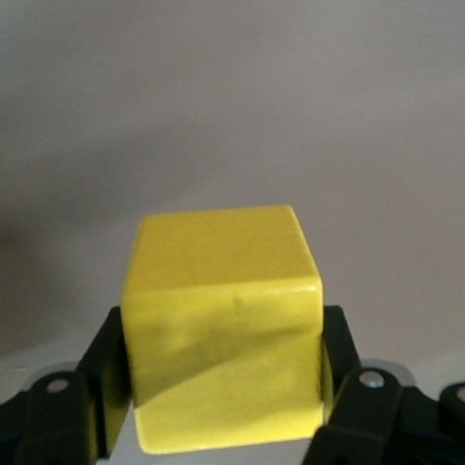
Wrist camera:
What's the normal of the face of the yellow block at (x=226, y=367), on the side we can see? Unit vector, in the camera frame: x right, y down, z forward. (-0.06, 0.36, -0.93)
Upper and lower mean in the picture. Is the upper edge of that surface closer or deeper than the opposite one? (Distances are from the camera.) closer
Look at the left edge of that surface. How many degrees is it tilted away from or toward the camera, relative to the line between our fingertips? away from the camera by 1°
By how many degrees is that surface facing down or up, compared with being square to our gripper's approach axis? down by 4°
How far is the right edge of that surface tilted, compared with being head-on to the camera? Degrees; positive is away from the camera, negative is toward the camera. -4
